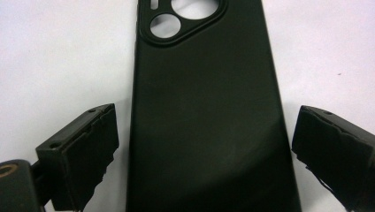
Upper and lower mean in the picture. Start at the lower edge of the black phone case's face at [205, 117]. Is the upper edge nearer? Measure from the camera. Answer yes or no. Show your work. Normal (right, down, forward): [-0.04, -0.26, -0.97]
Result: no
